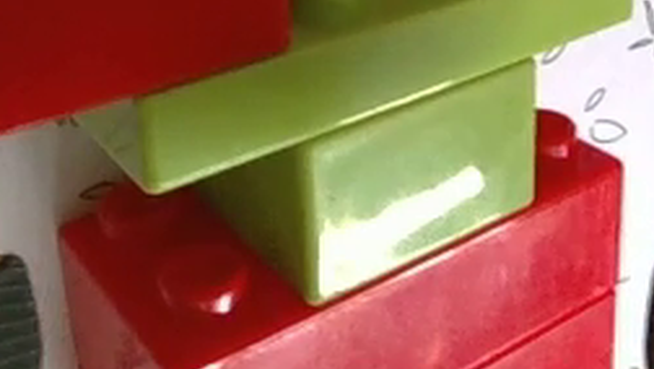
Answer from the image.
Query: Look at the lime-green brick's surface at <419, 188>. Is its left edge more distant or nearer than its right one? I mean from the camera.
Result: Nearer.
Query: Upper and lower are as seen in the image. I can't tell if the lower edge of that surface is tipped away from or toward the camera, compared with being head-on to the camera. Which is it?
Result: Away.
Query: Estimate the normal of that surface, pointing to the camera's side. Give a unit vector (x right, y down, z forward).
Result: (0.56, 0.42, -0.71)
